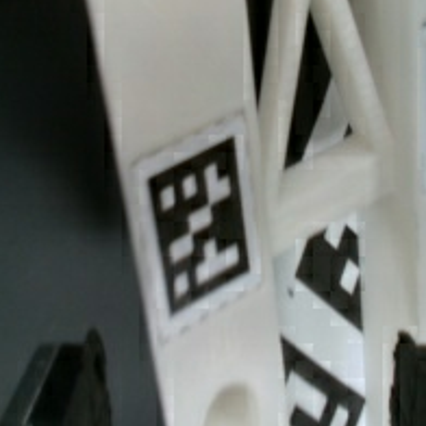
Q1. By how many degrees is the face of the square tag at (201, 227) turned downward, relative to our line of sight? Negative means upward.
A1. 22

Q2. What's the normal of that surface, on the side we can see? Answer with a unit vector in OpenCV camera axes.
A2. x=0.19, y=0.35, z=-0.92

